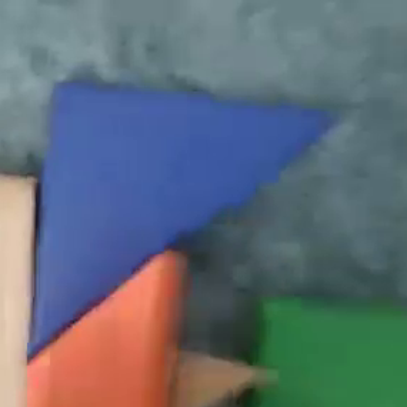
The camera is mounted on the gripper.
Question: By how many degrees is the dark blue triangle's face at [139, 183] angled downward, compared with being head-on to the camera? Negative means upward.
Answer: 3

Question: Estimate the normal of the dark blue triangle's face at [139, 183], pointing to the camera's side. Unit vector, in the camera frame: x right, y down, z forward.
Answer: [0.16, 0.08, -0.98]

